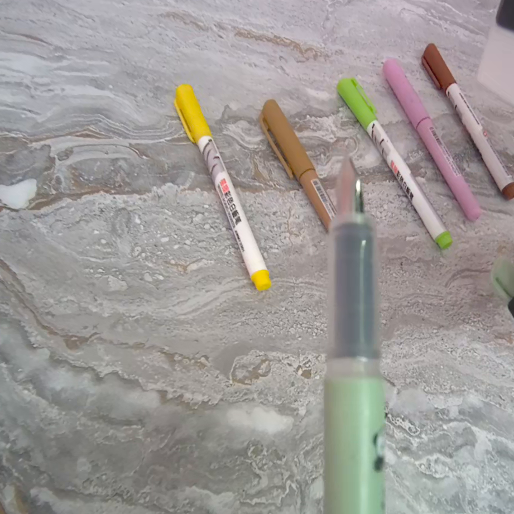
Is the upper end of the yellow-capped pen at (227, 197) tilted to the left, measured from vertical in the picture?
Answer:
yes
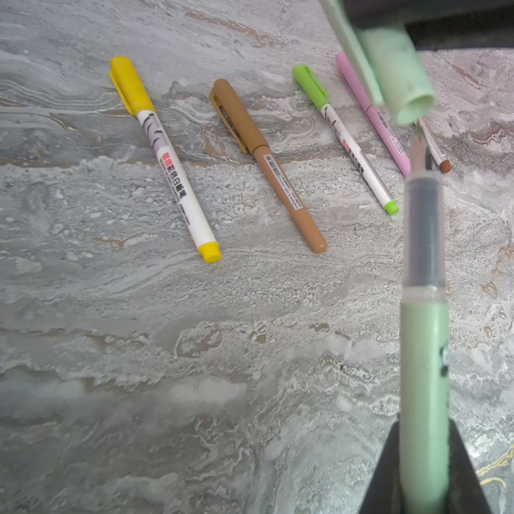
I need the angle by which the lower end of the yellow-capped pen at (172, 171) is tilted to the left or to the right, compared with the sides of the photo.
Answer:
26° to the right
